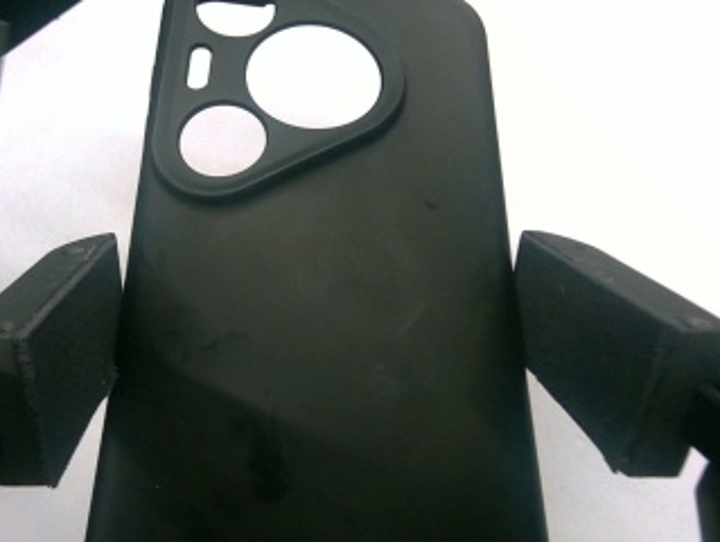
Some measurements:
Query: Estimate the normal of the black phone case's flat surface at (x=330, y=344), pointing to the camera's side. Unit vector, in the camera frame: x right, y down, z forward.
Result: (0.11, -0.31, -0.94)
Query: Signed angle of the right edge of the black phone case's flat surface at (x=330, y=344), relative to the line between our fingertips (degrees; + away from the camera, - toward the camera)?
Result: -3
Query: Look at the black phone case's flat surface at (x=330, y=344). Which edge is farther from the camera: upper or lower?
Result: upper
